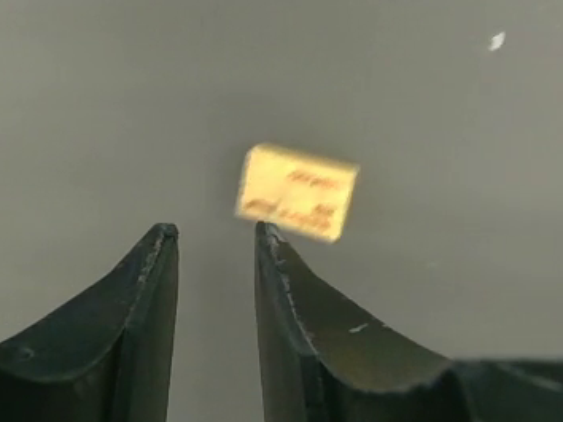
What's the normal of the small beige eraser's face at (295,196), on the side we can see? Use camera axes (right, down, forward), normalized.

[-0.23, 0.25, -0.94]

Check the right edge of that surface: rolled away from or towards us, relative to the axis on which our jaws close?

towards

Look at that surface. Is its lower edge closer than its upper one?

no

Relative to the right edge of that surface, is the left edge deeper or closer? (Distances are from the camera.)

deeper

